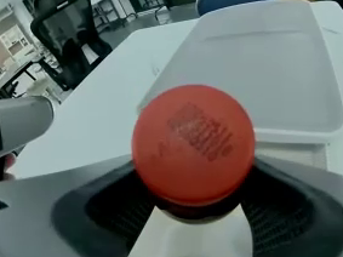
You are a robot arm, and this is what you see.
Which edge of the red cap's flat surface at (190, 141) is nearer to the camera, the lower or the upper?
The upper edge

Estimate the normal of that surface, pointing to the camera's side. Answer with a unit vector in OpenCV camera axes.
x=-0.18, y=0.24, z=-0.95

